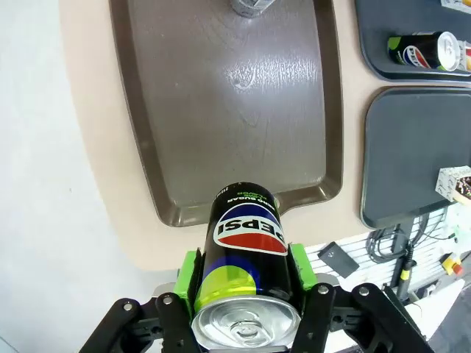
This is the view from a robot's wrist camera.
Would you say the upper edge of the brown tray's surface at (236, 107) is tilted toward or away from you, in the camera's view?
toward me

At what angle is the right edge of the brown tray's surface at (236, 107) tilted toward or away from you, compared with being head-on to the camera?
6 degrees away from me

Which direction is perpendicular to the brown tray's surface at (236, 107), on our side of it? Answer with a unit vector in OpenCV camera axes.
x=0.10, y=0.40, z=-0.91

